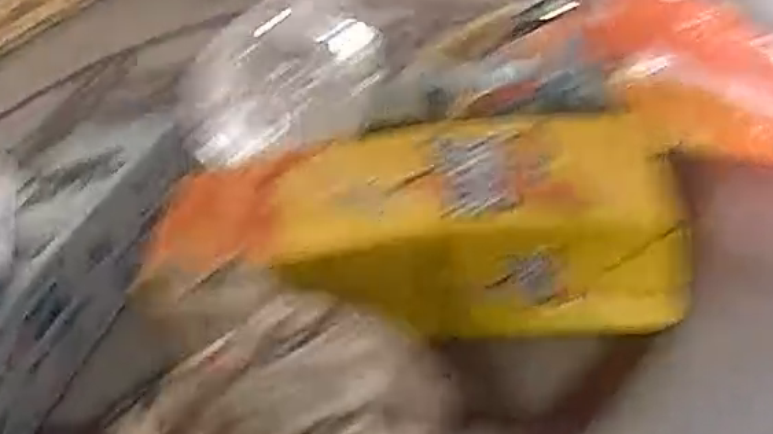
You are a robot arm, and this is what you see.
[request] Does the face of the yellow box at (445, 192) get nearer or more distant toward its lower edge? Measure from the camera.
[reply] nearer
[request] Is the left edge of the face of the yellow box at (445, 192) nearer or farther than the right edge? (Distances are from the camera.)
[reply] farther
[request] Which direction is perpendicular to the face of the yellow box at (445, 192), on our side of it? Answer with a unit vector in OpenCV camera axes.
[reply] [-0.23, -0.79, -0.57]
